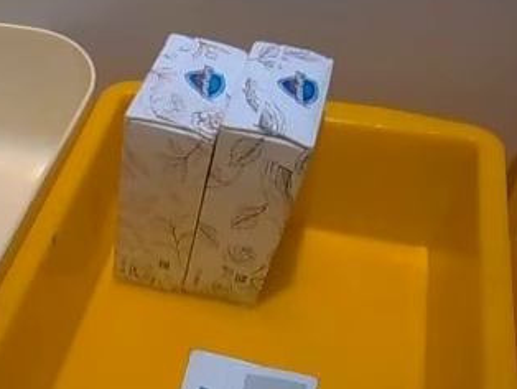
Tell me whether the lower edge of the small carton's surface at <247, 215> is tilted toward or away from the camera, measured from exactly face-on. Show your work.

Normal (right, down, forward): x=-0.16, y=0.64, z=-0.75
Result: Away.

